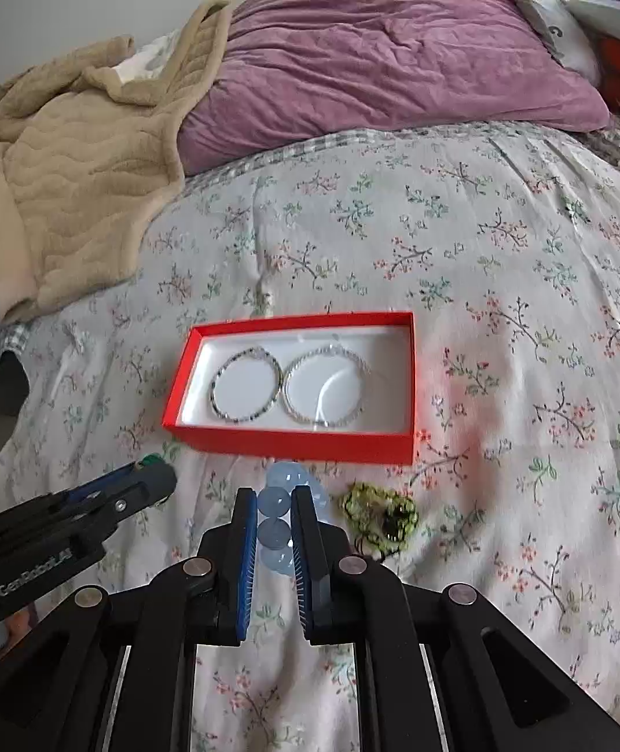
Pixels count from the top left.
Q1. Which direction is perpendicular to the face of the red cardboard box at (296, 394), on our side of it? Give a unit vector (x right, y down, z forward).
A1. [-0.25, -0.48, -0.84]

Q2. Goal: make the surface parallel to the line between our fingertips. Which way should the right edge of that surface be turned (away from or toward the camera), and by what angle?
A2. turn it away from the camera by 19°

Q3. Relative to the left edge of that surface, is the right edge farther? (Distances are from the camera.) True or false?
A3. false

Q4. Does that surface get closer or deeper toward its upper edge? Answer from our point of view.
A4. deeper

